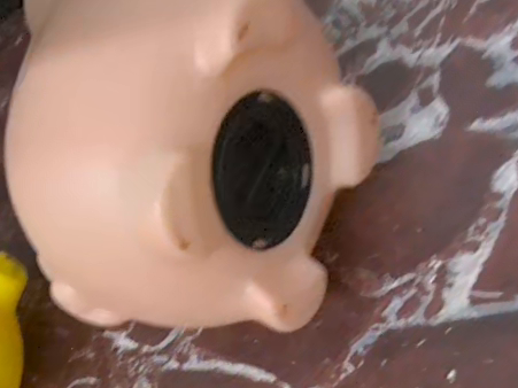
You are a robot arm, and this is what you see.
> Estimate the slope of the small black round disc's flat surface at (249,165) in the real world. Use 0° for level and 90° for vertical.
79 degrees
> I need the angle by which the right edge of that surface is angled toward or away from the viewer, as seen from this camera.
away from the viewer by 41 degrees
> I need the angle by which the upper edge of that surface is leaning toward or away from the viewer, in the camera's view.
toward the viewer by 1 degree
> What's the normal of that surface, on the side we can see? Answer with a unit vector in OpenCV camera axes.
x=0.67, y=0.04, z=-0.74
